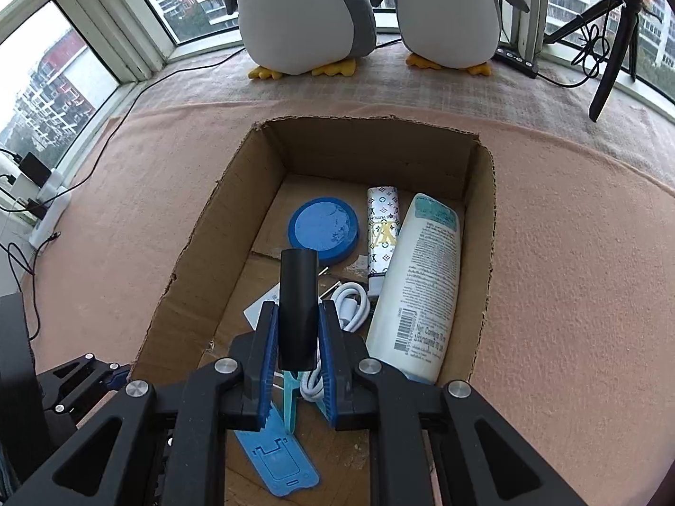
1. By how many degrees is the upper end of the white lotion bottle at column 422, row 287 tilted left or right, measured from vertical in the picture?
right by 12°
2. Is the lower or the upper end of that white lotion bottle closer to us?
lower
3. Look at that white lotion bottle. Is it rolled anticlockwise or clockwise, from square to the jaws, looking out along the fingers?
clockwise
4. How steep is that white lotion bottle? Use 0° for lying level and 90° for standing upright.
9°
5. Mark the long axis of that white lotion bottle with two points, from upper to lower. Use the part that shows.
column 437, row 195 and column 398, row 378
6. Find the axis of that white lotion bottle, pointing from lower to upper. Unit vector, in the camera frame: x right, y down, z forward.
[0.31, -0.83, 0.47]
